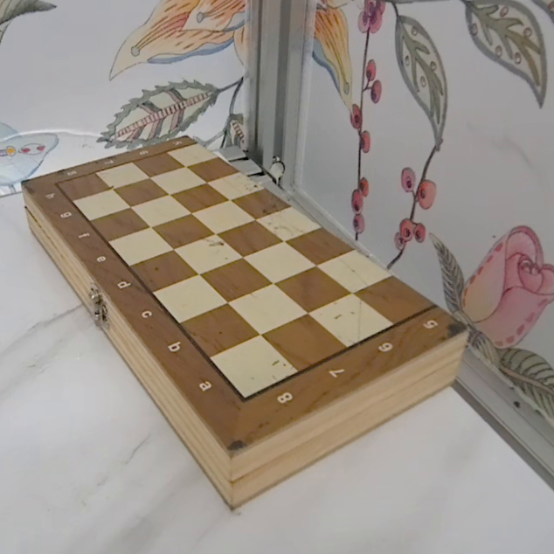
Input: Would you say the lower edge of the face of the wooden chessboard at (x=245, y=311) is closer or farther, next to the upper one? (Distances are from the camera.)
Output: closer
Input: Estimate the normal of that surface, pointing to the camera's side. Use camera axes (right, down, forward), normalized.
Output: [0.04, -0.83, -0.56]
